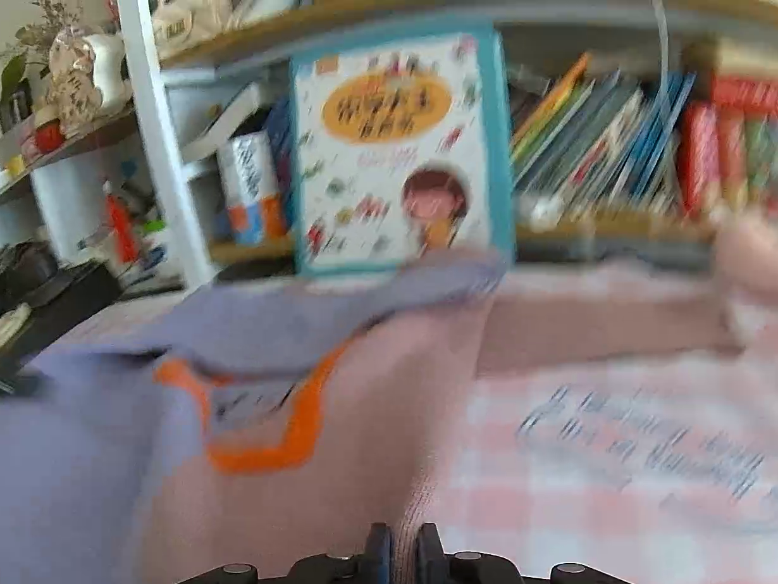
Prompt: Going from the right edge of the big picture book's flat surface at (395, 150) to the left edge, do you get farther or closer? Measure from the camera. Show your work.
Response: Normal (right, down, forward): [-0.30, 0.11, -0.95]
Result: farther

